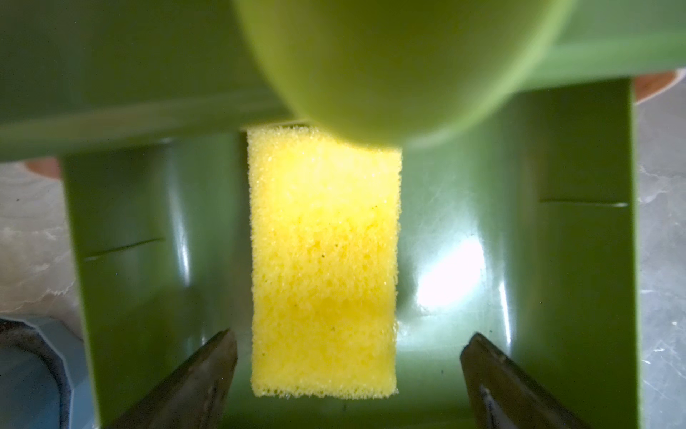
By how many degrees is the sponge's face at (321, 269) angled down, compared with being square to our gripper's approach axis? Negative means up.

-28

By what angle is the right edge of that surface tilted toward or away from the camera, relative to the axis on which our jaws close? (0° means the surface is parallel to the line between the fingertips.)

2 degrees toward the camera

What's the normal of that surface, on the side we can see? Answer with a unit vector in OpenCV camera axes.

(-0.05, 0.01, -1.00)

